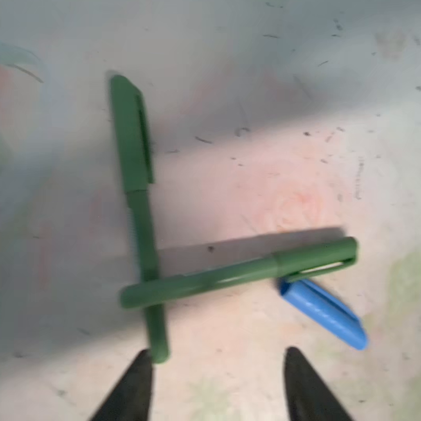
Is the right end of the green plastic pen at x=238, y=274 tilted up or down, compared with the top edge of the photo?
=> up
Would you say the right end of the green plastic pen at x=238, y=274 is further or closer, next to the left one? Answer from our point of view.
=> further
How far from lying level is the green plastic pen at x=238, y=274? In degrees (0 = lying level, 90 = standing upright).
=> 1 degree
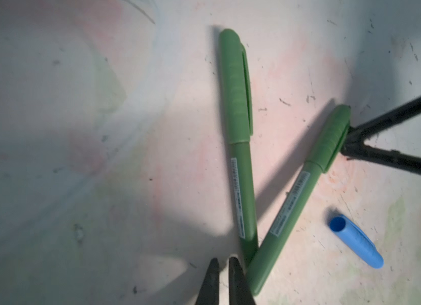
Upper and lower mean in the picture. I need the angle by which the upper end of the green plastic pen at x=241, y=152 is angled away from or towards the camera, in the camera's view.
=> 3 degrees away
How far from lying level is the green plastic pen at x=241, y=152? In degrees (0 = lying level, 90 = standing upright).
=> 0 degrees
